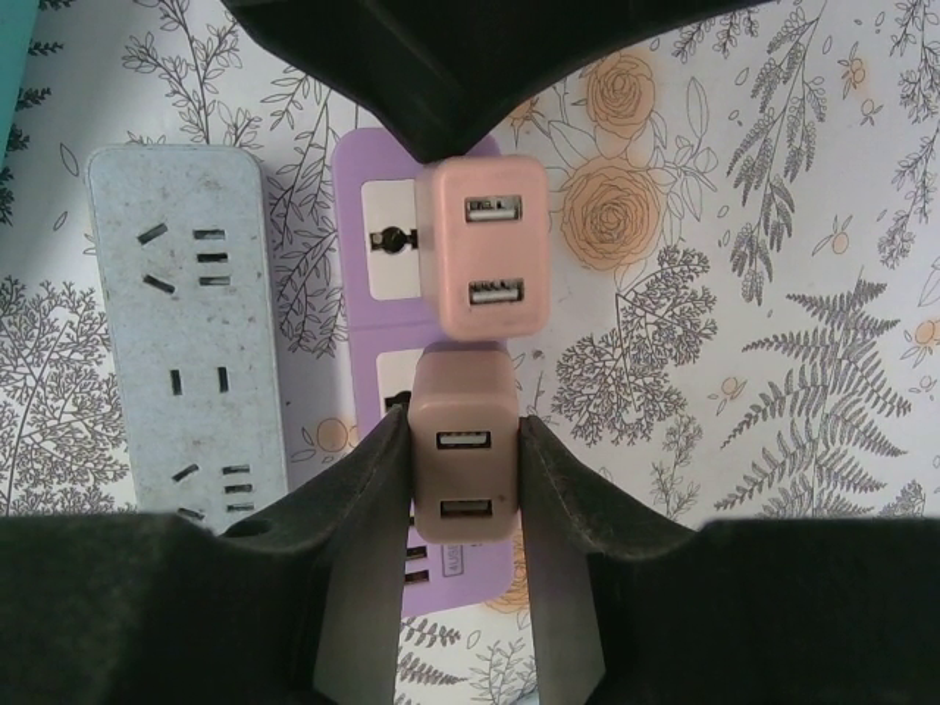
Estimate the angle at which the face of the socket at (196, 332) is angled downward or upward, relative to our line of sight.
12° downward
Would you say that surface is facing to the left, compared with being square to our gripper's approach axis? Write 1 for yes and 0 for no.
0
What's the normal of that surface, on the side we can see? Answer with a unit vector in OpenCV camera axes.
(0.22, 0.24, -0.95)
